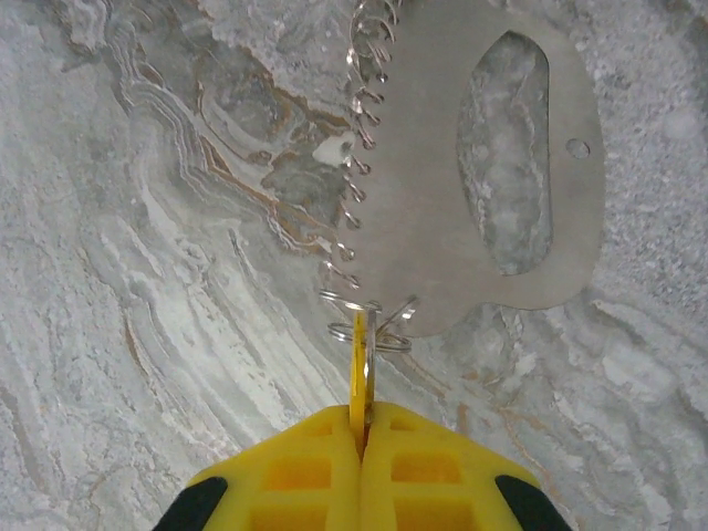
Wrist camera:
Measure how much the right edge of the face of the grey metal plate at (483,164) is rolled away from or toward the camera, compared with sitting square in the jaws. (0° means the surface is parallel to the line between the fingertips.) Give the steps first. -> Normal (right, down, forward): x=-0.10, y=-0.14, z=-0.99
Line between the fingertips: x=1.00, y=-0.02, z=-0.01
Result: toward the camera by 5°
